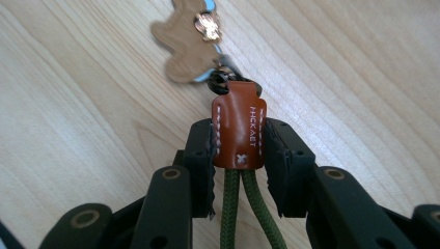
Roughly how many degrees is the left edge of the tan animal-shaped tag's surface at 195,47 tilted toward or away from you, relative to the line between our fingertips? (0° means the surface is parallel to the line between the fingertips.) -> 0°
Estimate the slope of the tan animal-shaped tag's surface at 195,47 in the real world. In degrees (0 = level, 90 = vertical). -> 12°
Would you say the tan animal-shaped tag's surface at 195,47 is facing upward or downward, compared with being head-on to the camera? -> up
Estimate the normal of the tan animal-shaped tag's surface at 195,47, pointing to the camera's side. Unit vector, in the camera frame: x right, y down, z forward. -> [0.01, -0.23, -0.97]
